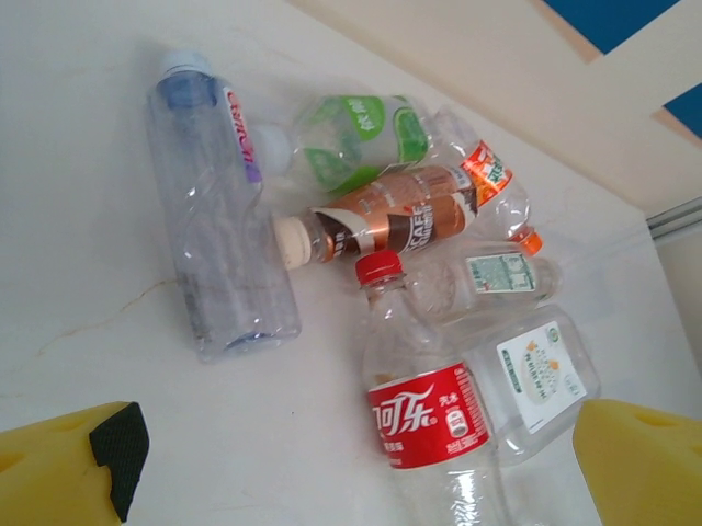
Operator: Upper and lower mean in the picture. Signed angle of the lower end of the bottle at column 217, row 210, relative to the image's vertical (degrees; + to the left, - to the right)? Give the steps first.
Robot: Ends: lower column 251, row 351; upper column 180, row 51
Result: -13
